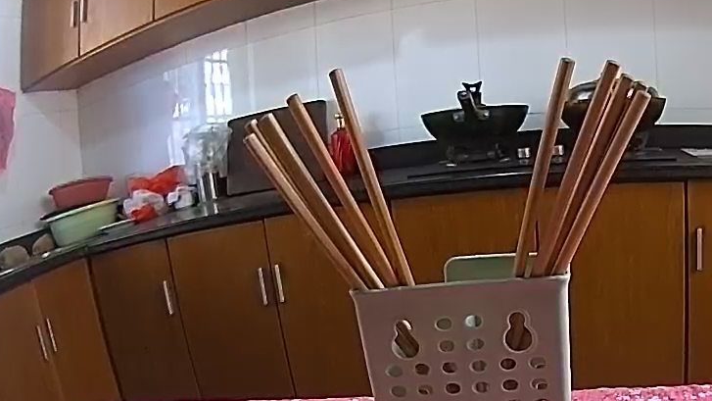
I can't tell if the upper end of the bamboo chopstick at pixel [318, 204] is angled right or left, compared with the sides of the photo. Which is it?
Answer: left
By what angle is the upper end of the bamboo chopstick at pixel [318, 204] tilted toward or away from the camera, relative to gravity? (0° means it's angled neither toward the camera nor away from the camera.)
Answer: toward by 9°
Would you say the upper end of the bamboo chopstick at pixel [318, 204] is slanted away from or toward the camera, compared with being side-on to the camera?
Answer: toward
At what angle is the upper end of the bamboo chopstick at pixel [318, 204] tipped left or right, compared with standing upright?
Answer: left by 27°
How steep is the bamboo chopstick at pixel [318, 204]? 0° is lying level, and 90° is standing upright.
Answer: 62°
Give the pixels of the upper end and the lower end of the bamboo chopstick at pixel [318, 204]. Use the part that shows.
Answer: [260, 117] and [379, 290]
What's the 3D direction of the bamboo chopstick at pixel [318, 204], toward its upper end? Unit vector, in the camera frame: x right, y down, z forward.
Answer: (-0.55, -0.80, -0.23)
